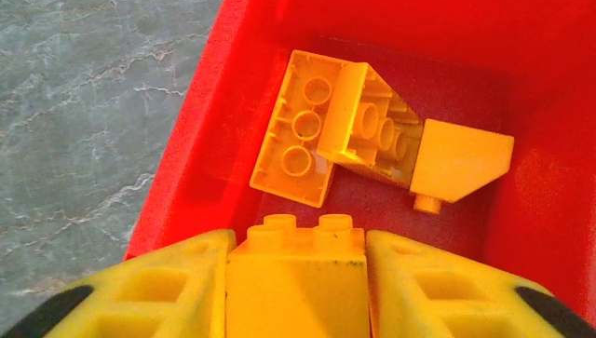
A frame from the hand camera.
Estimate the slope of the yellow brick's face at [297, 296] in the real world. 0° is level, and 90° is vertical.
12°
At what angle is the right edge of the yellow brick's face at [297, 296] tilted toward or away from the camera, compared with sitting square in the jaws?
Toward by 4°
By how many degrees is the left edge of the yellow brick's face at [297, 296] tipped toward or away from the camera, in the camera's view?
Away by 5°
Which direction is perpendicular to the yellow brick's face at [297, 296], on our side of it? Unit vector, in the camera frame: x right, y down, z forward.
(-0.09, 0.07, -0.99)
